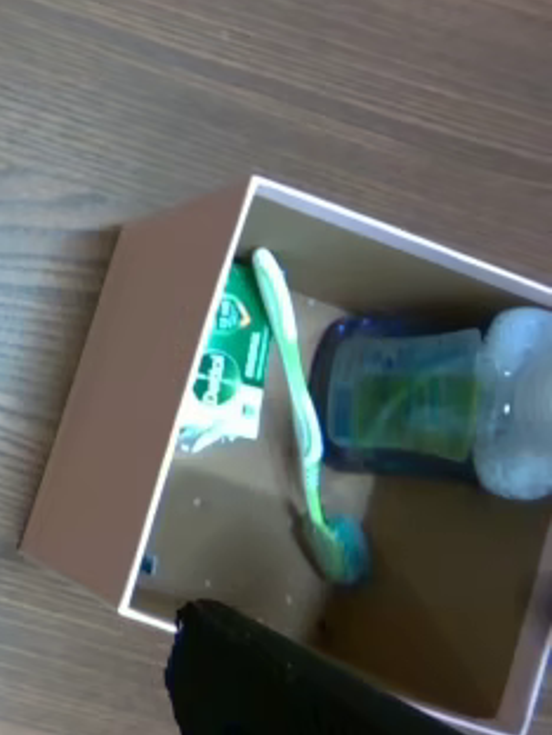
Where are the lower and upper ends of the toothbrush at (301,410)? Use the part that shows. (340,585) and (265,246)
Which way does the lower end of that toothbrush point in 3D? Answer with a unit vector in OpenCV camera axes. x=0.18, y=0.92, z=0.35
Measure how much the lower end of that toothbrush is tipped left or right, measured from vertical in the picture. 13° right.
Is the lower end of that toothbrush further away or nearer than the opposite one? Further away.
